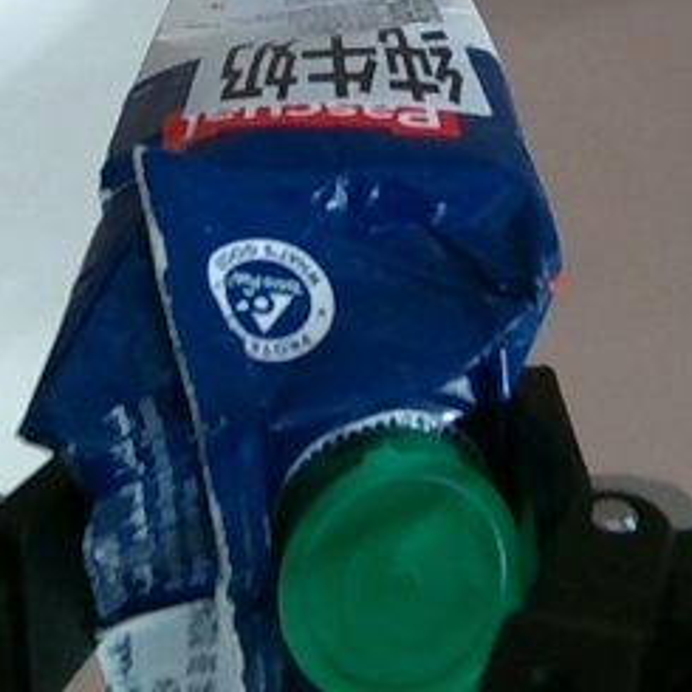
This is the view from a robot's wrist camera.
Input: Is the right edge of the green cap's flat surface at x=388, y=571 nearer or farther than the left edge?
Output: Farther.
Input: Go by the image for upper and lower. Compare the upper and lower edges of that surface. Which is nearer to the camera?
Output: The upper edge.
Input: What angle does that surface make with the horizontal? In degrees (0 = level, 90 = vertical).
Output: 21°.
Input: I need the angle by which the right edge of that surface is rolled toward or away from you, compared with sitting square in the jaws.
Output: 8° away from me.
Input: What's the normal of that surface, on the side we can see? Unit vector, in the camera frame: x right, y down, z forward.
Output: (0.10, 0.28, -0.95)
